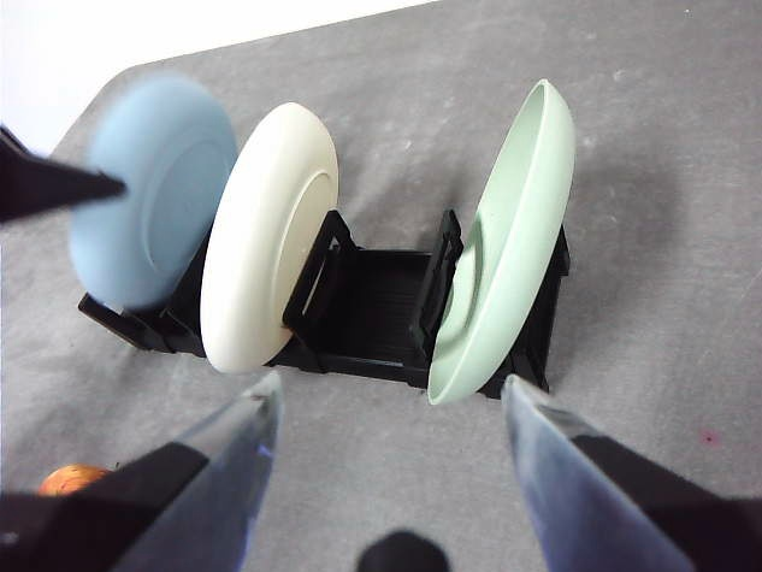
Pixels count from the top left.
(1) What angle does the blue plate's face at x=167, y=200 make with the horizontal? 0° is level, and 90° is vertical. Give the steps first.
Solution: Normal (right, down, forward): (0.93, 0.32, -0.17)
Up: (-0.38, -0.54, -0.75)
Result: 67 deg.
